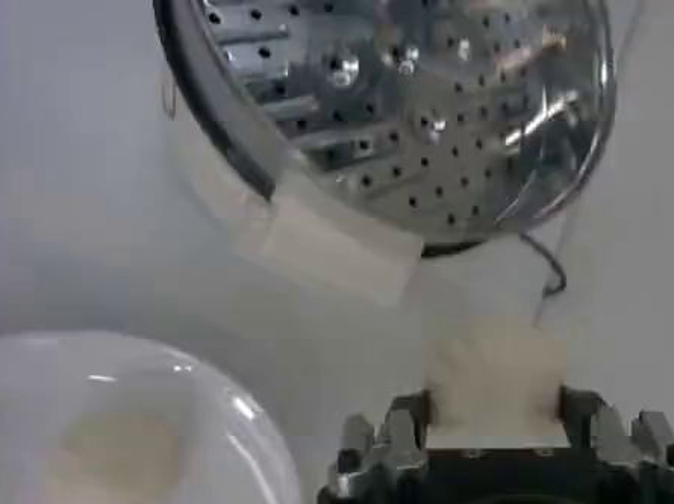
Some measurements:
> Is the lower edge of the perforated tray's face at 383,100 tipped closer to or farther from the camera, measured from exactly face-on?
closer
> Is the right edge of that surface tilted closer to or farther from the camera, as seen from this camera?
farther
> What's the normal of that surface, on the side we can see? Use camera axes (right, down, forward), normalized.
(0.30, -0.14, -0.94)
